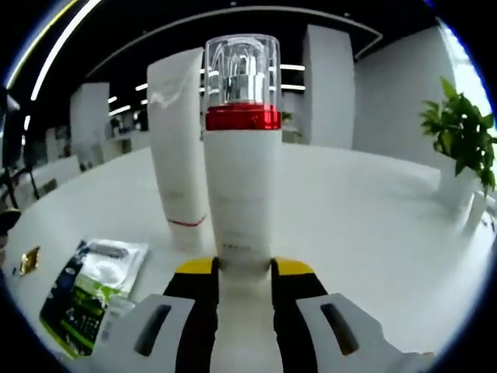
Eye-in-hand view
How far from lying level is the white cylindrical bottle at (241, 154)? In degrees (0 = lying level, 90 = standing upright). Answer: 85°.
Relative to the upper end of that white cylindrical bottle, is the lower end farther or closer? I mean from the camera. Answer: Farther.
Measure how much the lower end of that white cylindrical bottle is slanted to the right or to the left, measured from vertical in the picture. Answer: Right by 2°.
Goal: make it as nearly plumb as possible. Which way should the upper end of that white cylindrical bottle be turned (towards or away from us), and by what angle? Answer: Turn it towards us by 4°.
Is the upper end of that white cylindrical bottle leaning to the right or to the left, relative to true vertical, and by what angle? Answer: Left by 1°.
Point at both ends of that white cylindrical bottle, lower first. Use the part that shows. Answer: (246, 276) and (238, 34)
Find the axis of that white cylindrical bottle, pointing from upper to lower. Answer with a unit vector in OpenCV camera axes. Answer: [0.02, 0.94, 0.33]
